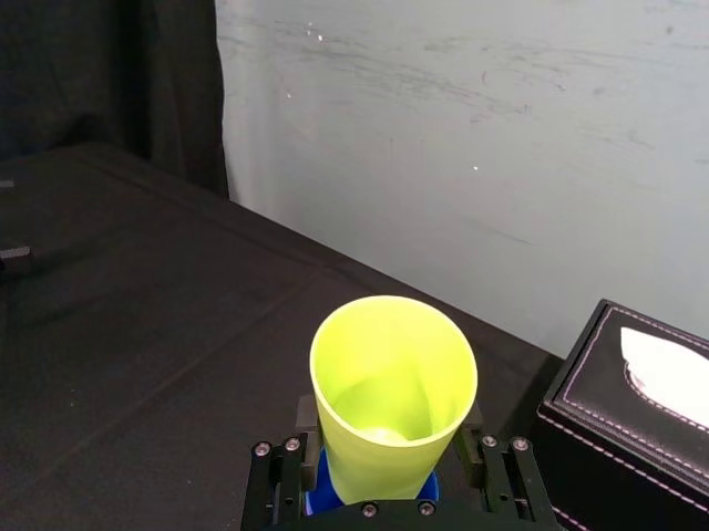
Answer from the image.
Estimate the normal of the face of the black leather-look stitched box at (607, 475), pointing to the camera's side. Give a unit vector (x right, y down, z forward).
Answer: [-0.64, 0.43, -0.63]
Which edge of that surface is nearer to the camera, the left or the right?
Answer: right
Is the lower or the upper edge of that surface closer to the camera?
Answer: upper
